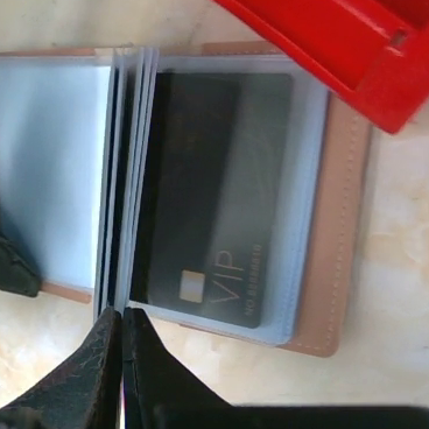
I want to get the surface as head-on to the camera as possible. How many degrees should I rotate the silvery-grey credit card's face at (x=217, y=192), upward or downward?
turn it upward by 2 degrees
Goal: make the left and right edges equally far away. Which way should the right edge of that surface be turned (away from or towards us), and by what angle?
turn it away from us by 17 degrees
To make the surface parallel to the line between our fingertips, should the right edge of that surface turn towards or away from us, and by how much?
turn it away from us by 26 degrees
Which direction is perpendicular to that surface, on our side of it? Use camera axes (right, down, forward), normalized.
(-0.29, 0.07, -0.95)
